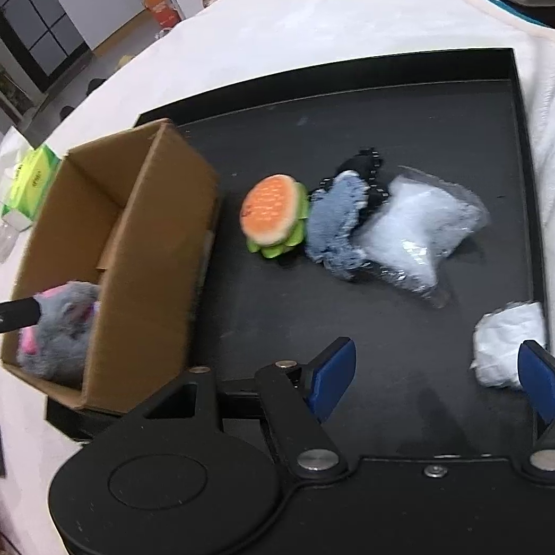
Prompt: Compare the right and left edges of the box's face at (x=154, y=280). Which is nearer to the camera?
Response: left

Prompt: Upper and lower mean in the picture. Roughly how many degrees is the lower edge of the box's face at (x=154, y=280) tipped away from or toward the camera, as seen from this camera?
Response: 3° toward

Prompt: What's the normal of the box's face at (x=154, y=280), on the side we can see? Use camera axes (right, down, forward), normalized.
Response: x=0.82, y=-0.05, z=-0.57

